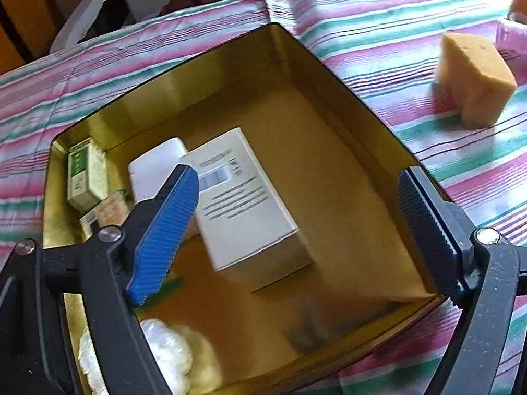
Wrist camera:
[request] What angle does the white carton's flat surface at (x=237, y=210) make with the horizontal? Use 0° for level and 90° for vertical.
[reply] 5 degrees
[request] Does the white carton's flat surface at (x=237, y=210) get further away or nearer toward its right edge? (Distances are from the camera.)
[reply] Nearer
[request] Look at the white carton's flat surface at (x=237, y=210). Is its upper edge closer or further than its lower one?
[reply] Further
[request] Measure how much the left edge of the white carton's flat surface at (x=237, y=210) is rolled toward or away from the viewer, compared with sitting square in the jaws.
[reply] 13 degrees away
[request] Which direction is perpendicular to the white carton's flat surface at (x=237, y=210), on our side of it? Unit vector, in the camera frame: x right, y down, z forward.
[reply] x=-0.29, y=-0.50, z=-0.82
